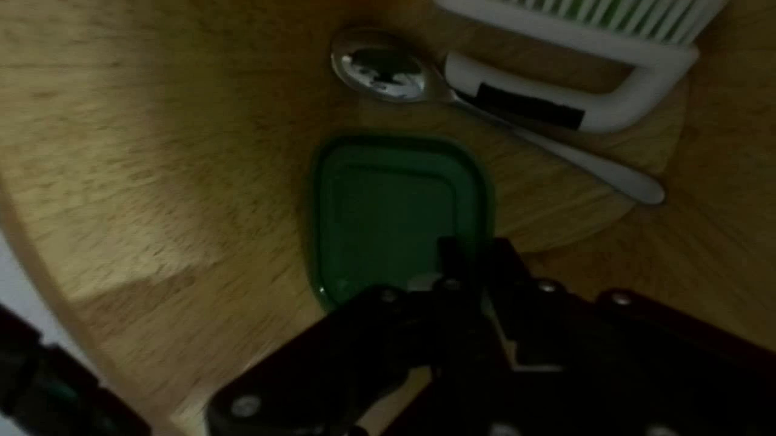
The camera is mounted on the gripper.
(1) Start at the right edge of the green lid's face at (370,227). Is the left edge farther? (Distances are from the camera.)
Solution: Yes
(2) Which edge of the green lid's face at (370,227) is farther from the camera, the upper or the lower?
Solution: Lower
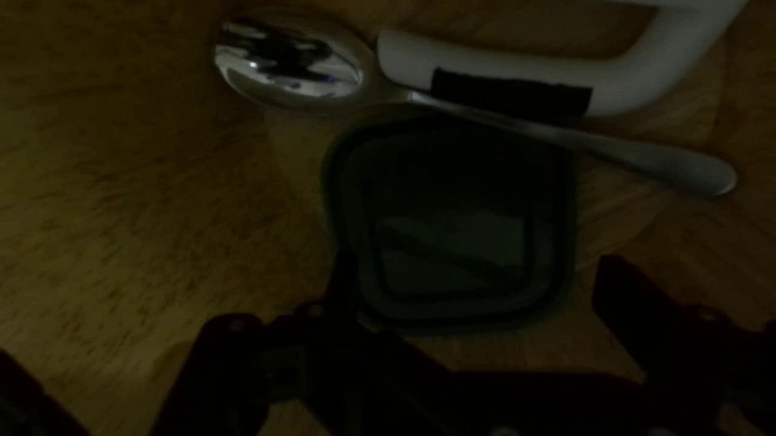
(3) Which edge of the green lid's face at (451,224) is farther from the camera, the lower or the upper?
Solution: Lower
